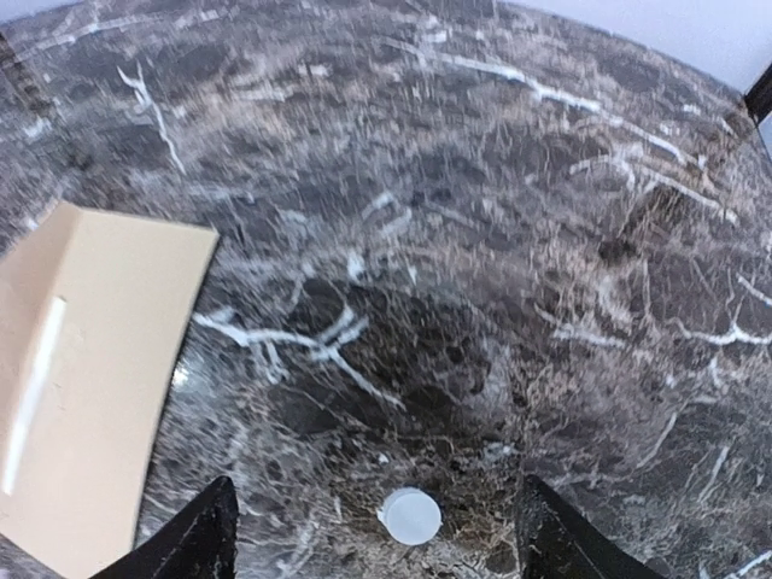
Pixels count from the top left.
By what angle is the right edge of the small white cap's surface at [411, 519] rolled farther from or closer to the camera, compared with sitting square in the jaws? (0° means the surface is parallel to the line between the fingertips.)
Closer by 2°
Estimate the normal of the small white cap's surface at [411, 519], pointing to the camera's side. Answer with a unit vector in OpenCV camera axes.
x=-0.01, y=-0.42, z=-0.91
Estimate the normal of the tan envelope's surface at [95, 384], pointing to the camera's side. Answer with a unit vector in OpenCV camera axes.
x=0.06, y=-0.37, z=-0.93
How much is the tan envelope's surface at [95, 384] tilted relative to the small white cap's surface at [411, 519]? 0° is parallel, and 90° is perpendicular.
5°
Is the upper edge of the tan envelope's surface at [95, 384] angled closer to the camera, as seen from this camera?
Nope
